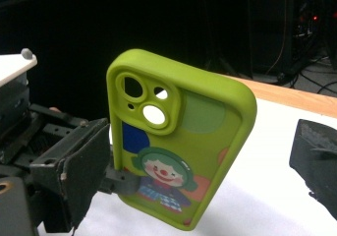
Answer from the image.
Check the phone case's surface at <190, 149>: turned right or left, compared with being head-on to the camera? left
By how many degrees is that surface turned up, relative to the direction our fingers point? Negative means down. -21
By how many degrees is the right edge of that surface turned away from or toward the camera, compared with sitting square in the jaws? 20 deg toward the camera
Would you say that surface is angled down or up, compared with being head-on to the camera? down
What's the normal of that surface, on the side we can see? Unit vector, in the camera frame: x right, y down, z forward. [-0.37, 0.59, -0.71]
